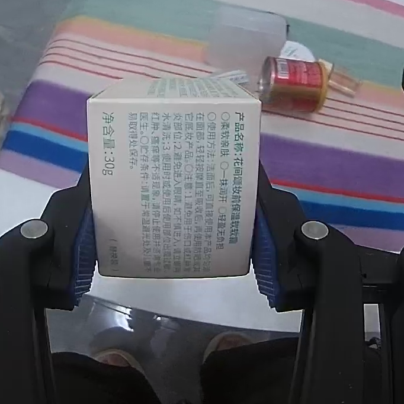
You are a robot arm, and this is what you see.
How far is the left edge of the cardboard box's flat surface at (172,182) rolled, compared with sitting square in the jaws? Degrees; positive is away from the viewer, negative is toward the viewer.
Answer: 2
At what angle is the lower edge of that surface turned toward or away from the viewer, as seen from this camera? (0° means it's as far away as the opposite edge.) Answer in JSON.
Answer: {"direction": "away", "degrees": 21}
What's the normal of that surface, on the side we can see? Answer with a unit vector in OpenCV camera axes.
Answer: (0.07, 0.41, -0.91)
